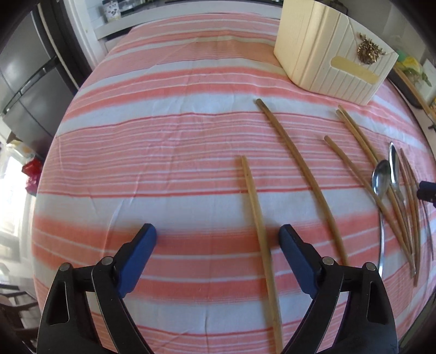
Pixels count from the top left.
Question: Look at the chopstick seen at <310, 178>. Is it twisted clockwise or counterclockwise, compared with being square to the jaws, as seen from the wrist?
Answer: Counterclockwise.

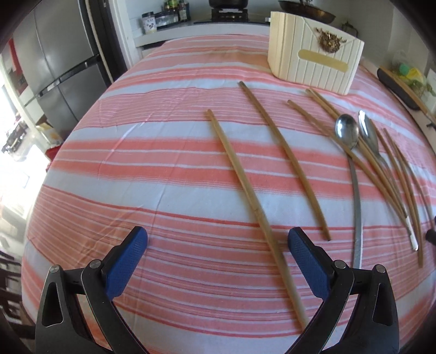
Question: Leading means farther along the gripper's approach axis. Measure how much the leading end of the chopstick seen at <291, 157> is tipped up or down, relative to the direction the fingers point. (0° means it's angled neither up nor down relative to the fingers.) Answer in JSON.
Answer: {"direction": "up", "degrees": 43}

